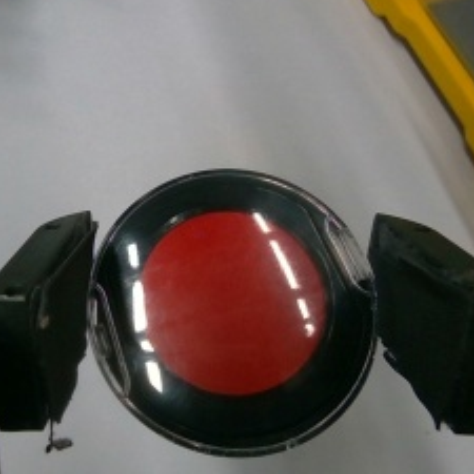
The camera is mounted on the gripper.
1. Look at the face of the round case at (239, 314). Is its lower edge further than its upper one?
No
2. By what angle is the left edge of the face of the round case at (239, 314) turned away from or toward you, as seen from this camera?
5° toward me
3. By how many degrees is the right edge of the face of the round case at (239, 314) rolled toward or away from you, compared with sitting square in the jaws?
2° toward me
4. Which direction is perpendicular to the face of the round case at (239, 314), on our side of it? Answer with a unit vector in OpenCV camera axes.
[0.08, -0.38, -0.92]
